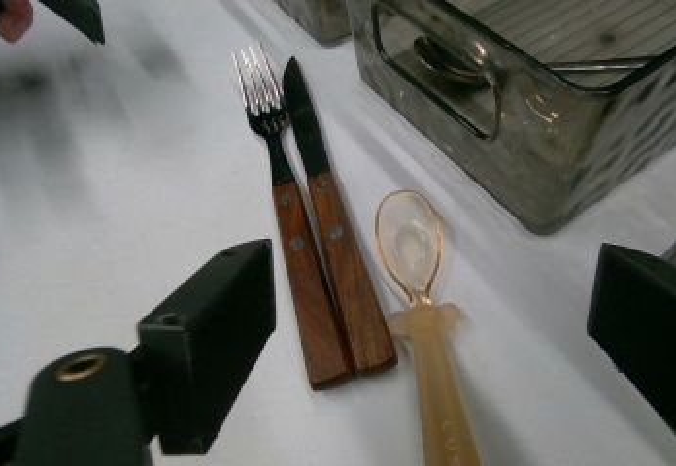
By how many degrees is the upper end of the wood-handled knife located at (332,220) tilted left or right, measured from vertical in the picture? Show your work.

Ends: upper (287,60); lower (376,372)
Result: left by 16°

